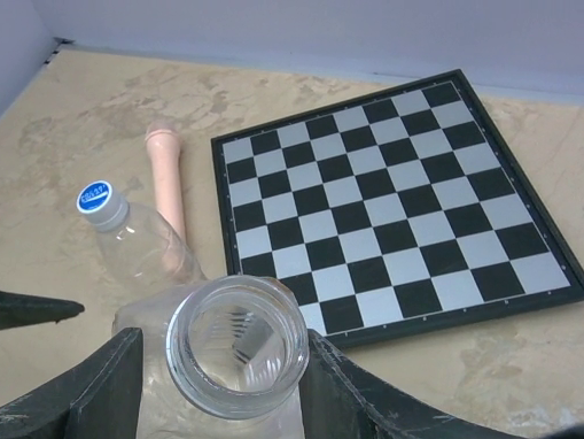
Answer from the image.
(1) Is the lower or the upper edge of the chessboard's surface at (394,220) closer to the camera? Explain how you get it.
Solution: Normal (right, down, forward): x=-0.14, y=-0.59, z=-0.80
Result: Lower.
